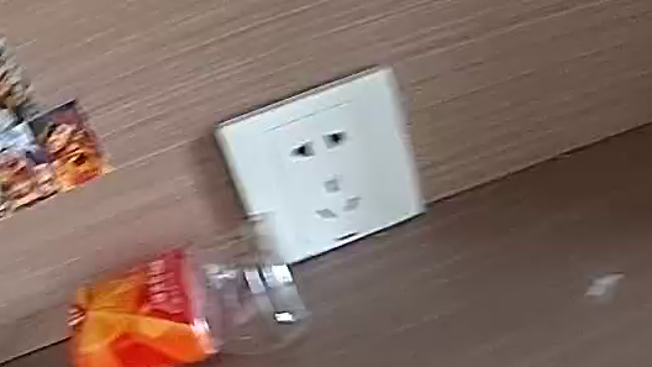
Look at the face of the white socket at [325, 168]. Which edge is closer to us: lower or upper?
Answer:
Upper.
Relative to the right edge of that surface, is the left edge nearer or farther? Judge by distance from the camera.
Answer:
Nearer.
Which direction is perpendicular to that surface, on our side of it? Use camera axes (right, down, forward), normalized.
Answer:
(0.24, 0.40, -0.88)
